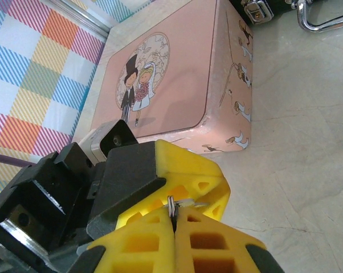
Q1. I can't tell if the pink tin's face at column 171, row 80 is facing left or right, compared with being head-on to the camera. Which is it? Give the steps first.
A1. Normal (right, down, forward): (-0.69, -0.29, -0.66)
Result: left

